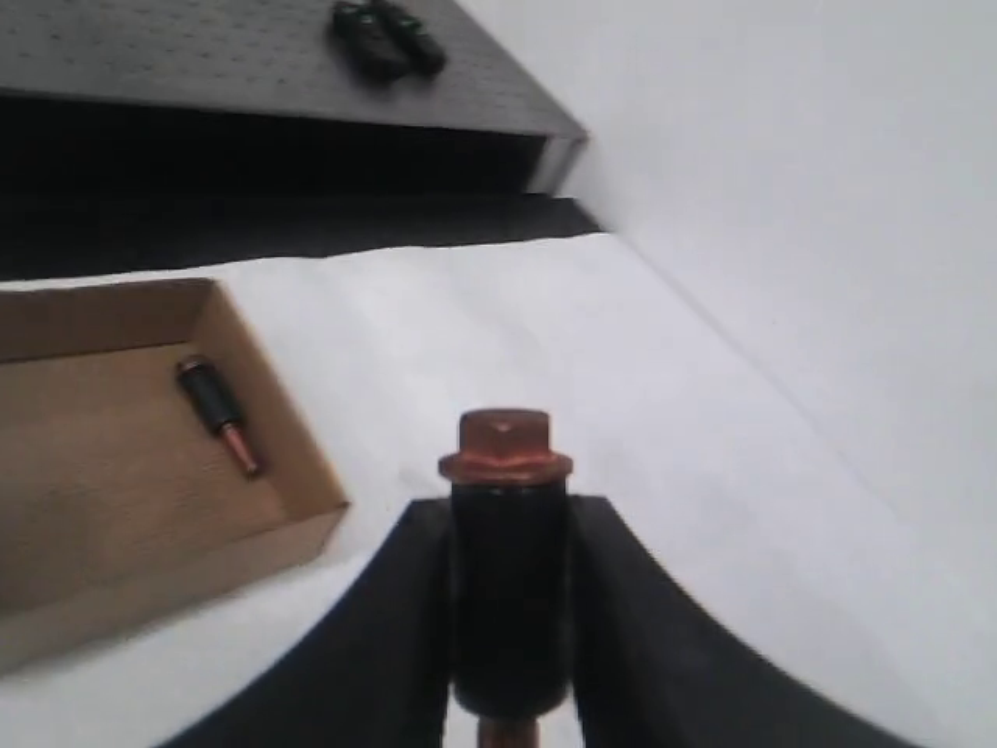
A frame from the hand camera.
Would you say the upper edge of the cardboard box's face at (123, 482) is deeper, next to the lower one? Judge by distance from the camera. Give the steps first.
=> Normal (right, down, forward): [0.44, -0.65, -0.62]
Result: yes
